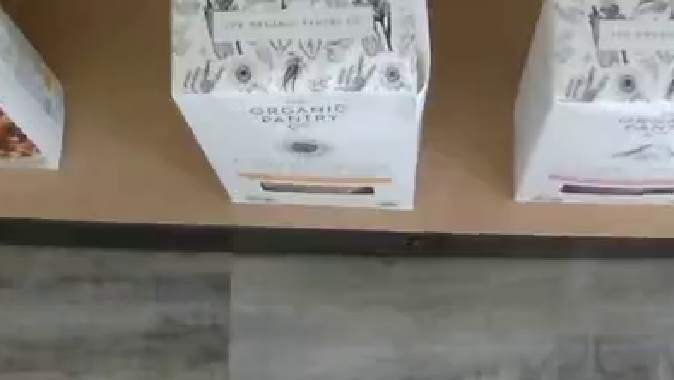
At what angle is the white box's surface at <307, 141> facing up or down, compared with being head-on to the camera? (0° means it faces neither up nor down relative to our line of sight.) down by 69 degrees
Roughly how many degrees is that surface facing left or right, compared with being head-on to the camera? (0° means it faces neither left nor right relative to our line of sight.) left by 4 degrees
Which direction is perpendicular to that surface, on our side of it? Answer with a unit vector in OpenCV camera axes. x=-0.02, y=0.95, z=-0.32
